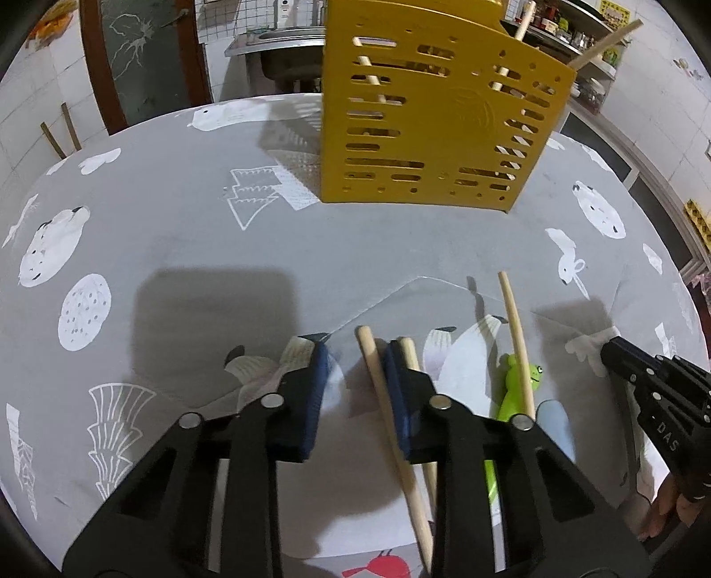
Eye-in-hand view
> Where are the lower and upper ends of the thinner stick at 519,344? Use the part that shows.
530,417 and 501,271
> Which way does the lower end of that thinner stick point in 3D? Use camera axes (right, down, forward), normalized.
[-0.04, 0.85, -0.53]
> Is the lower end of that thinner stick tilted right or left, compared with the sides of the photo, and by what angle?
11 deg right
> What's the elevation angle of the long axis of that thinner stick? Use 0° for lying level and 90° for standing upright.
3 deg
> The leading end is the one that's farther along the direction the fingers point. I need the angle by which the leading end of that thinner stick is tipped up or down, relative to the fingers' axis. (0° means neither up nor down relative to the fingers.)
41 deg up
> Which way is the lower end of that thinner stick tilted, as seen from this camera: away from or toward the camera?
toward
